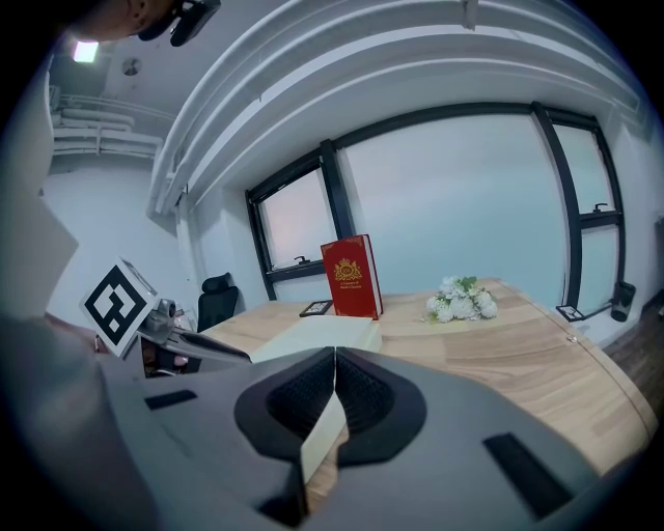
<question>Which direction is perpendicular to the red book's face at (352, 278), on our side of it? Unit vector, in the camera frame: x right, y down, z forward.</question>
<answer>x=-0.63, y=0.19, z=-0.76</answer>
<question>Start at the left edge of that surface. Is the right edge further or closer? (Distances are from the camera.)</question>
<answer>Closer</answer>
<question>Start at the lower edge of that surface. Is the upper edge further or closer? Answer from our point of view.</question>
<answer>Closer</answer>
